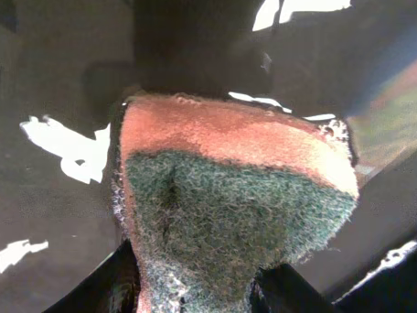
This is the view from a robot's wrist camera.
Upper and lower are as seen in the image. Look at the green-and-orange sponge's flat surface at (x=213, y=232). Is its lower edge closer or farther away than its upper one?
farther away
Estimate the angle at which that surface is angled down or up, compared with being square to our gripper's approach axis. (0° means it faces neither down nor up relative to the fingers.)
0°
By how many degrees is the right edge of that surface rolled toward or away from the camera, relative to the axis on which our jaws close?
5° toward
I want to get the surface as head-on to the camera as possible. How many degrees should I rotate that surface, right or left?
turn it 4° right
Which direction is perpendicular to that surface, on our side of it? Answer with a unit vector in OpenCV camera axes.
[-0.06, 0.46, -0.88]
